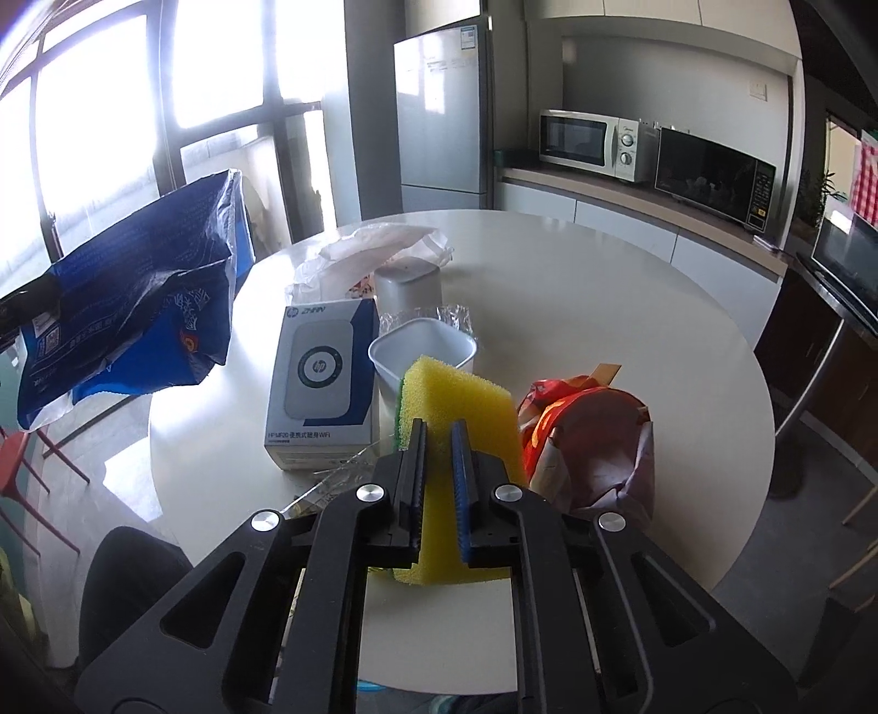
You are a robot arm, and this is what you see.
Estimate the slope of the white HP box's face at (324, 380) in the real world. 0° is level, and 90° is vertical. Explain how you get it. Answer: Normal (right, down, forward): (0.01, -0.50, -0.87)
Up: (-0.03, -0.78, -0.63)
Result: 21°
